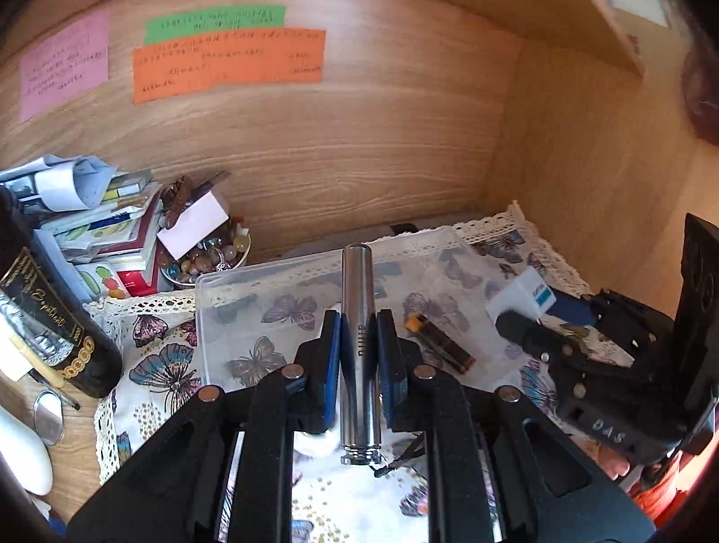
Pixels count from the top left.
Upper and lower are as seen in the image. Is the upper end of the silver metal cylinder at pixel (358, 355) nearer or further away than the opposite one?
further away
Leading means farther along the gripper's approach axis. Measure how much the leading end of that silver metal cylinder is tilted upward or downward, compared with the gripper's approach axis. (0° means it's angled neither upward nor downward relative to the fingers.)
32 deg up
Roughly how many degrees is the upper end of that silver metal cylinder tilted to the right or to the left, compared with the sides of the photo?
0 deg
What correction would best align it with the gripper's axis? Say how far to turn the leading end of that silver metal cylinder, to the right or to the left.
0 deg
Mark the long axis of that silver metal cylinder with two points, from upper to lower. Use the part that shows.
(358, 243) and (359, 465)
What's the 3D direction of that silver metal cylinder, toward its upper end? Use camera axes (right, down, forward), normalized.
(-0.01, -0.78, 0.62)
